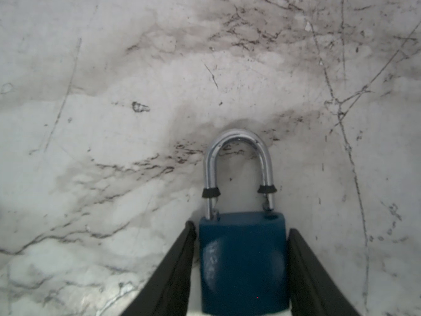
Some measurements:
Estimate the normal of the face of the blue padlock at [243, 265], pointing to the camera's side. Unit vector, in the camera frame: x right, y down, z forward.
(-0.13, 0.03, -0.99)

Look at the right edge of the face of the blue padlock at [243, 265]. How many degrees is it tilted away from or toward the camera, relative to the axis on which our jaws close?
1° away

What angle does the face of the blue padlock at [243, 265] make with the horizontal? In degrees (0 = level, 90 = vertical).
2°

